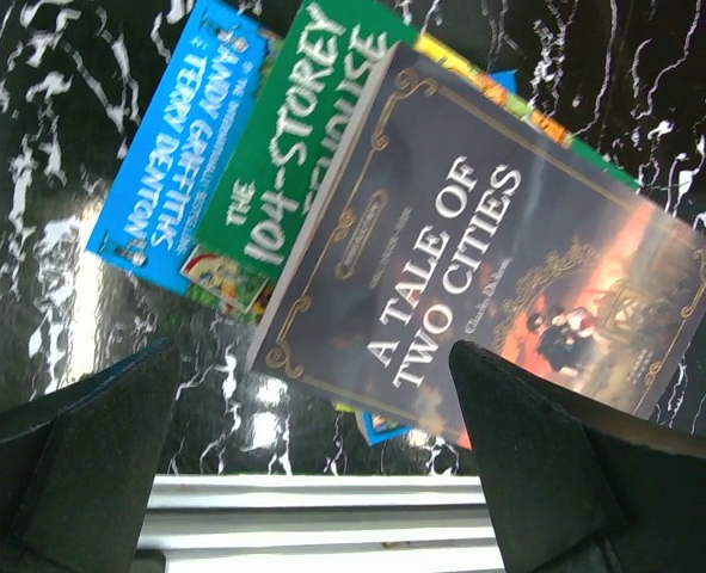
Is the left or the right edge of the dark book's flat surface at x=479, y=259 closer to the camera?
the left edge

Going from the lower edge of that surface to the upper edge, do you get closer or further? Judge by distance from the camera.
closer

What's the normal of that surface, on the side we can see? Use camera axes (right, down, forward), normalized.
x=0.27, y=0.21, z=-0.94

